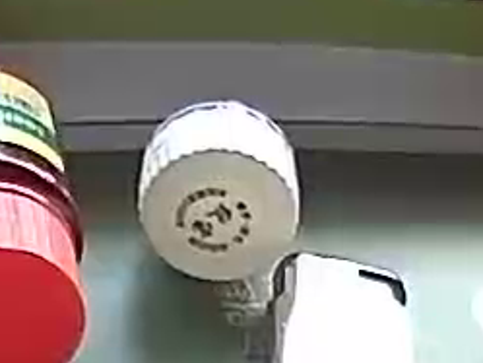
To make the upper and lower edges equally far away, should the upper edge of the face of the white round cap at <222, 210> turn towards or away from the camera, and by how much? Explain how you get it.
Normal (right, down, forward): x=0.05, y=0.41, z=-0.91
Result: turn it 26 deg away from the camera
